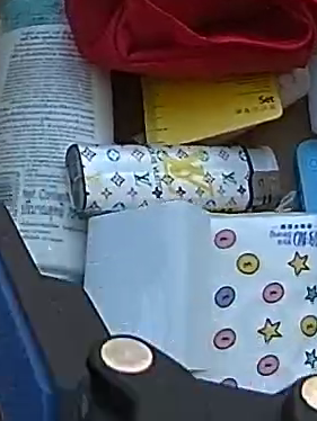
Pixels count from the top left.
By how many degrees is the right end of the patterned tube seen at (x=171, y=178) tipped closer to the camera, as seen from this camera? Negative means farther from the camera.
-34
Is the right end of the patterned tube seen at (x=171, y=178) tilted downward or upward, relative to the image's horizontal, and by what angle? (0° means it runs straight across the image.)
Down by 1 deg
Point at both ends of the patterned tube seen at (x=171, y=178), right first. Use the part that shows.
(x=277, y=179) and (x=64, y=175)
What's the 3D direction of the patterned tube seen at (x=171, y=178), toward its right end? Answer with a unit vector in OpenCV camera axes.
[0.84, 0.02, 0.54]
